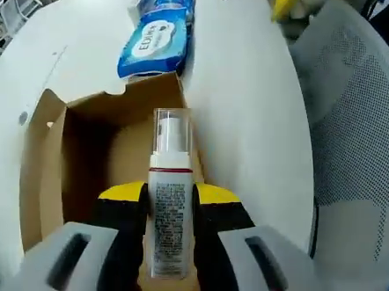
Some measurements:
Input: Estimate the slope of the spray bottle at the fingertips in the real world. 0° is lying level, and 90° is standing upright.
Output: 2 deg.
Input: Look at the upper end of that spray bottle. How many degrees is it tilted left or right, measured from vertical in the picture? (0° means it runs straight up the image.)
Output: 0 deg.
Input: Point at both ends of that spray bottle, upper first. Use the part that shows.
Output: (171, 109) and (170, 278)
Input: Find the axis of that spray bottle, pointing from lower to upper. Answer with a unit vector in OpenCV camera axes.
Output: (-0.04, -0.96, 0.27)
